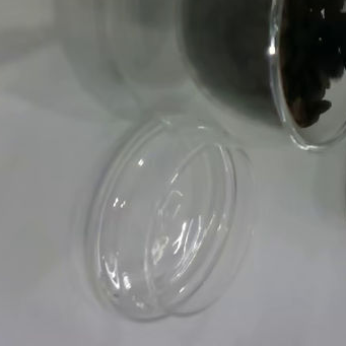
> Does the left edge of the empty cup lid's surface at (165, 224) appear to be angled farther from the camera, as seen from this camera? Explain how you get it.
Normal (right, down, forward): (0.76, 0.22, -0.61)
Result: no
